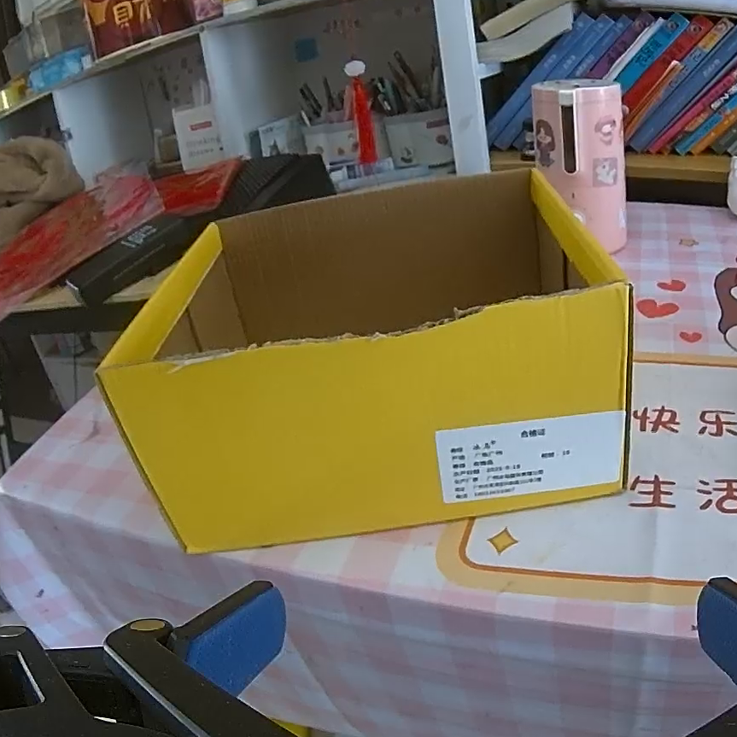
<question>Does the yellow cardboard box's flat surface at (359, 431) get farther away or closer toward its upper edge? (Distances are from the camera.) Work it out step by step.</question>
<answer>Normal (right, down, forward): (-0.03, 0.50, -0.86)
Result: closer</answer>
